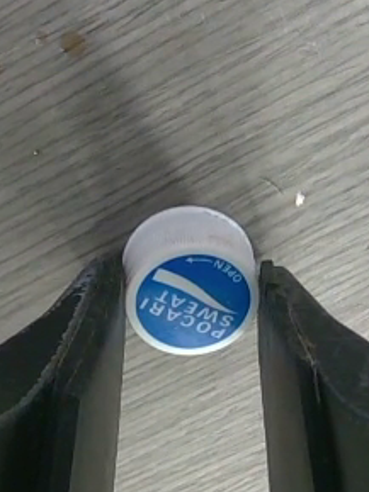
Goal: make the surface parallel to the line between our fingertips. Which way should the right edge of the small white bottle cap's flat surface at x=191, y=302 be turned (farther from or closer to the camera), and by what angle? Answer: Turn it 3 degrees closer to the camera.
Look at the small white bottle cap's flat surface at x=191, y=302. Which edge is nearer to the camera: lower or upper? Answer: The upper edge.
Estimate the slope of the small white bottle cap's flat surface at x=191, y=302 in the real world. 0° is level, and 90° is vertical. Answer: 6 degrees.
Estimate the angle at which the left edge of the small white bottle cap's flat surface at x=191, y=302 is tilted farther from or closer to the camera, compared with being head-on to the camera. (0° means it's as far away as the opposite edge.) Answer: 4 degrees closer to the camera.
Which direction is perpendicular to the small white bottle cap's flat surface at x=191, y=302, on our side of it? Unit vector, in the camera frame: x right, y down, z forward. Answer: (0.04, 0.44, -0.90)
